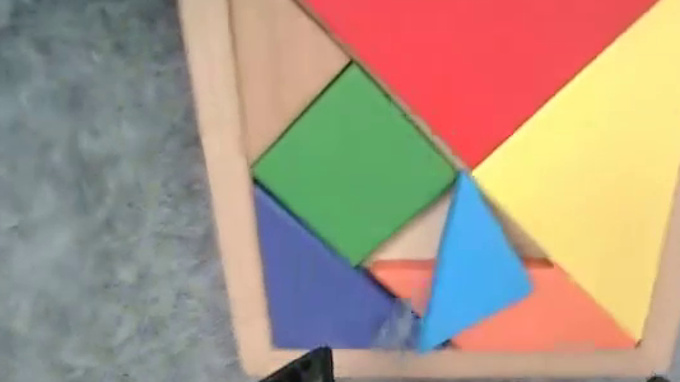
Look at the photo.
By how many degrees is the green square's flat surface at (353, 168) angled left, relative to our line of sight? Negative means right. 5
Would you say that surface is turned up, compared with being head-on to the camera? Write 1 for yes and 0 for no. 0
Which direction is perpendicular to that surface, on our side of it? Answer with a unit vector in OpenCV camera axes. x=-0.10, y=0.33, z=-0.94
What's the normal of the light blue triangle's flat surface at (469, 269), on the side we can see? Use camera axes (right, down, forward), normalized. x=-0.06, y=0.32, z=-0.94
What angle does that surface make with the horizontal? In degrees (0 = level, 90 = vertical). 1 degree.
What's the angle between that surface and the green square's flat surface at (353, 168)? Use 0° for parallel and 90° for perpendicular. 2 degrees.
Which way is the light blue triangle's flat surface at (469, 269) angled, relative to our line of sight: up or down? Down.
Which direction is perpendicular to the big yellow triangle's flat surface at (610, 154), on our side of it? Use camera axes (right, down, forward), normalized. x=-0.07, y=0.32, z=-0.94
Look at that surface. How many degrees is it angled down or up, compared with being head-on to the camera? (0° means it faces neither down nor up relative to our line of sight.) 17 degrees down.
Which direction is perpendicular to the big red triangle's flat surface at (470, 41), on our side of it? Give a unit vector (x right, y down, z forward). x=-0.07, y=0.32, z=-0.95
